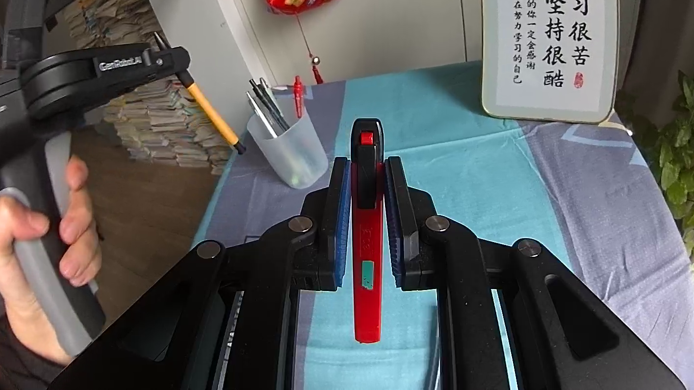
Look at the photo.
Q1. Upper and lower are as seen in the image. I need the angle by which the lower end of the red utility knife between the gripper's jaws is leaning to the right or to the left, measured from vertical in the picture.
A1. right by 1°

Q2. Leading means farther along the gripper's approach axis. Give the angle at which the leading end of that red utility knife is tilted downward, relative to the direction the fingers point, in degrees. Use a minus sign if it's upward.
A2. -71

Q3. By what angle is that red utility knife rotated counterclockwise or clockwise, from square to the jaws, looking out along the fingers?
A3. CCW by 1°

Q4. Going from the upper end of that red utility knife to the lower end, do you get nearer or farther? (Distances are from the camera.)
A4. farther

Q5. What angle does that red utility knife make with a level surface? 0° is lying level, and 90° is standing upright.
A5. 48°

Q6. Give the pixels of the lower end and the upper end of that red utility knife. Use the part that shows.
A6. (368, 343) and (365, 119)

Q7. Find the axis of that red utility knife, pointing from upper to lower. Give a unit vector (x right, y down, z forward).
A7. (0.02, 0.96, 0.27)

